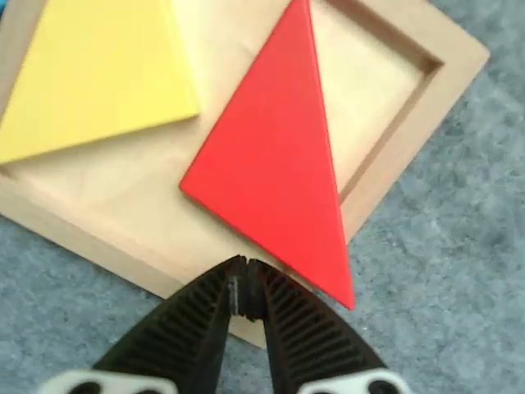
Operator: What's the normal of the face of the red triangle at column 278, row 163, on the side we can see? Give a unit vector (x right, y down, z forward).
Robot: (-0.07, 0.30, -0.95)
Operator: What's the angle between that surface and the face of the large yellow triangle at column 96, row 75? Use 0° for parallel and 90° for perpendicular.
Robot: 2°
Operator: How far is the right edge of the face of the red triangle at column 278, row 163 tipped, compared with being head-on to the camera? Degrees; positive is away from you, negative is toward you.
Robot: -2
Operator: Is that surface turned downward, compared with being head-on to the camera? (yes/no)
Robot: yes
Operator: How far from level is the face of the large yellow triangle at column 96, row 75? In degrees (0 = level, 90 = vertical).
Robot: 2°
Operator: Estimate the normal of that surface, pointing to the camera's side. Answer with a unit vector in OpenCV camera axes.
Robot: (-0.05, 0.30, -0.95)
